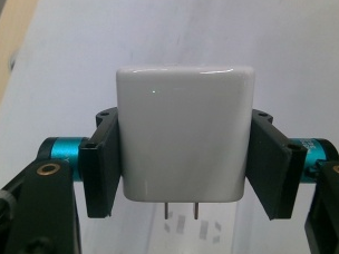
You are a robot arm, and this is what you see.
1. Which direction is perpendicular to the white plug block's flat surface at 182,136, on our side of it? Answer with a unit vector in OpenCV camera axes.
[0.00, 0.23, -0.97]
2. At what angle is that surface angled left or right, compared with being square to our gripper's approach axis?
Left by 2 degrees
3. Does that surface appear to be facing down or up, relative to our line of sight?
Down
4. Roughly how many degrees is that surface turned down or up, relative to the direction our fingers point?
Up by 5 degrees
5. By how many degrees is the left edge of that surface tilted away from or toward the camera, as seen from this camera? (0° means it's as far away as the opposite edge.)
Toward the camera by 3 degrees
